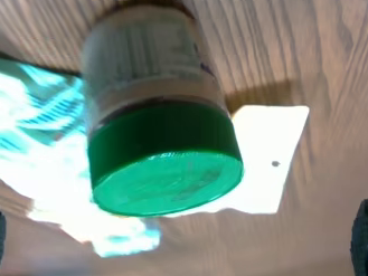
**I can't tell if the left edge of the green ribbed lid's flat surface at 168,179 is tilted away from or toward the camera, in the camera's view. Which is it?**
toward

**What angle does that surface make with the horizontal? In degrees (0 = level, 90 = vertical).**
2°

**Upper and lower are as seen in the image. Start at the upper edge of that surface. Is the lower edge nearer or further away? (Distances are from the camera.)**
further away

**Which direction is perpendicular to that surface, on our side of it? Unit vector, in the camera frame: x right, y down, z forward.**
[0.21, 0.84, -0.51]

